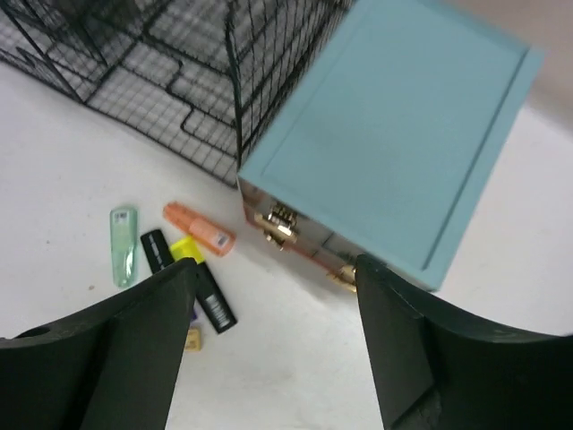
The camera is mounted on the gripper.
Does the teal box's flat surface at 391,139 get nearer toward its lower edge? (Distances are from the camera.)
yes

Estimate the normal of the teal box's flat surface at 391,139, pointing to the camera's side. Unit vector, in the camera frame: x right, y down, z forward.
x=0.07, y=-0.25, z=-0.97

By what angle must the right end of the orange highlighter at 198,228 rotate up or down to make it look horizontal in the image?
turn it 33° up

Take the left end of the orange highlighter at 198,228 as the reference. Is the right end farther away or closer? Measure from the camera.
closer

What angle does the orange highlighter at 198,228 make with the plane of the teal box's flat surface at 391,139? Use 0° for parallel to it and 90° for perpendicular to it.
5°

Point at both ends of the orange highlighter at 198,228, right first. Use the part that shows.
230,248 and 165,206

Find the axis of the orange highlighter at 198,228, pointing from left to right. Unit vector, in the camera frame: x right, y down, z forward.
x=0.84, y=0.51, z=-0.16

